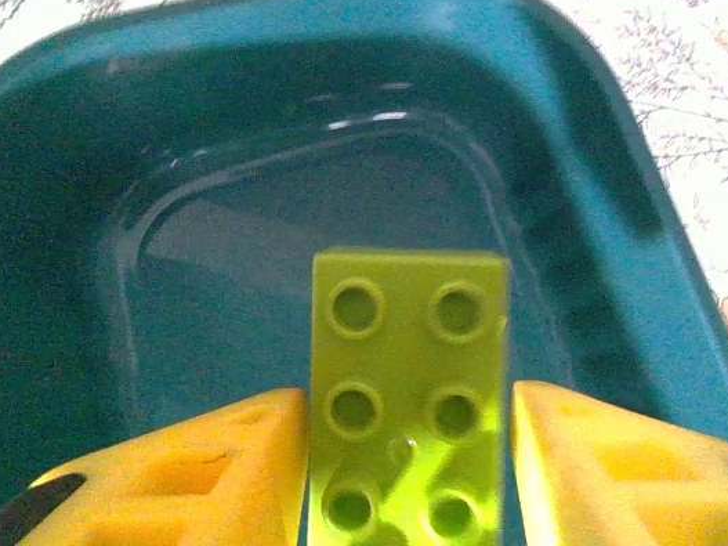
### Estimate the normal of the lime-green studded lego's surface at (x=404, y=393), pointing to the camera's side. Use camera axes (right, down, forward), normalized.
[-0.07, 0.11, -0.99]

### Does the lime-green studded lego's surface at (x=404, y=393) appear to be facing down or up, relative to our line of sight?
down

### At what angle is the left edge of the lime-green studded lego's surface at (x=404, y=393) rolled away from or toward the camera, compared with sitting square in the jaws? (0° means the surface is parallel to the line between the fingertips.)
0 deg

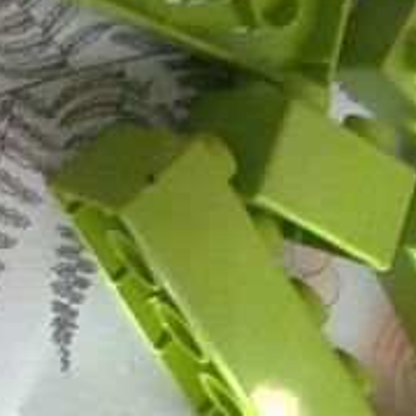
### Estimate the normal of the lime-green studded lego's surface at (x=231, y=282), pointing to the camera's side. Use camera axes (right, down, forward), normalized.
[0.57, 0.08, -0.82]

